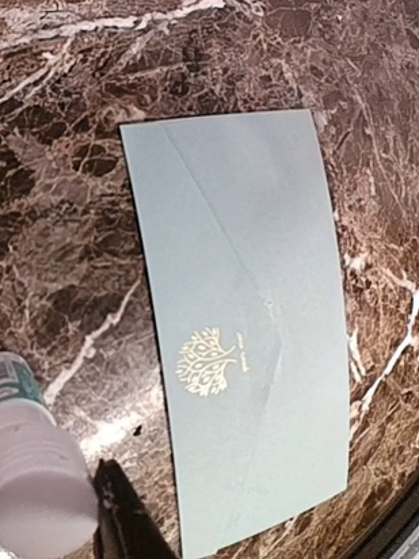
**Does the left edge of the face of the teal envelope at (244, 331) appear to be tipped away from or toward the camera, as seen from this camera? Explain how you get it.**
Normal (right, down, forward): x=0.48, y=0.05, z=-0.87
Result: Toward.

